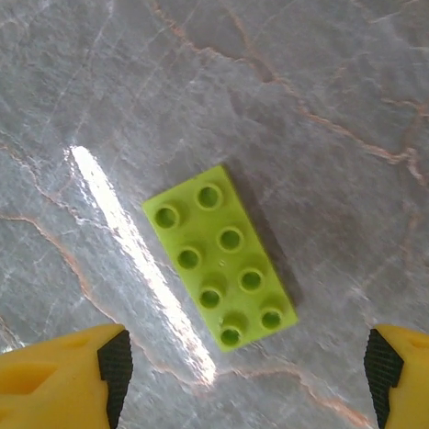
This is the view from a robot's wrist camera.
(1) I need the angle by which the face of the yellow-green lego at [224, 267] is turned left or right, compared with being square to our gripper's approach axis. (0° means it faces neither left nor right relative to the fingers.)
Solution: left by 2 degrees
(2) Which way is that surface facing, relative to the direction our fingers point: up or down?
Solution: up
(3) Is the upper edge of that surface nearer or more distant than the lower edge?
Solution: nearer
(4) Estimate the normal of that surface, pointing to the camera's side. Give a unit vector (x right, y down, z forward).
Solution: (-0.12, 0.20, -0.97)
